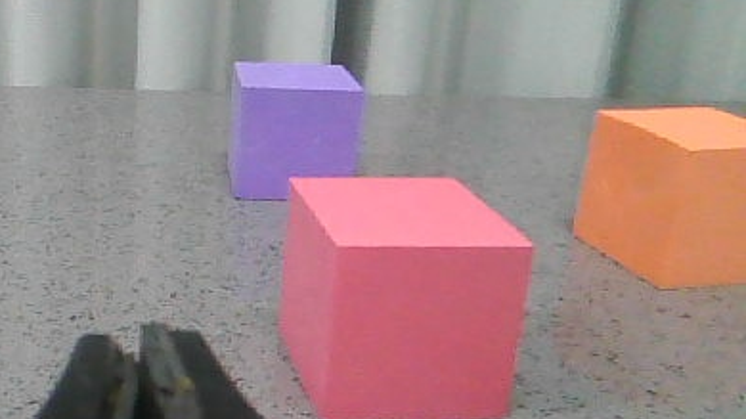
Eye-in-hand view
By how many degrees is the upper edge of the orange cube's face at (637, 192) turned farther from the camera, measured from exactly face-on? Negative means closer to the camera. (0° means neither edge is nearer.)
-5
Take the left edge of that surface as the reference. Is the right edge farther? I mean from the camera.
Nope.
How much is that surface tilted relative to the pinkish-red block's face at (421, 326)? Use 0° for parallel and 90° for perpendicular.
83 degrees.
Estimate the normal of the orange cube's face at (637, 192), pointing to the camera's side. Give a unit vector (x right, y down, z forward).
(-0.91, 0.06, -0.41)
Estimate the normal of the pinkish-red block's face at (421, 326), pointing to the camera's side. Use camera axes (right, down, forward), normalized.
(0.28, 0.37, -0.89)
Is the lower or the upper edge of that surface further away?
The lower edge.
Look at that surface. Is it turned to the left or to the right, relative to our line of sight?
To the right.
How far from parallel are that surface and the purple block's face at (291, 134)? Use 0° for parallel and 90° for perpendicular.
4 degrees.
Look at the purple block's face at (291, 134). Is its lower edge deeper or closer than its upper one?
Deeper.
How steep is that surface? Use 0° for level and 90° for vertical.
89 degrees.
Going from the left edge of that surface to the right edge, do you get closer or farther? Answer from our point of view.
Farther.
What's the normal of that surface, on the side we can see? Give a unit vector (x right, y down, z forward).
(0.22, 0.37, -0.90)
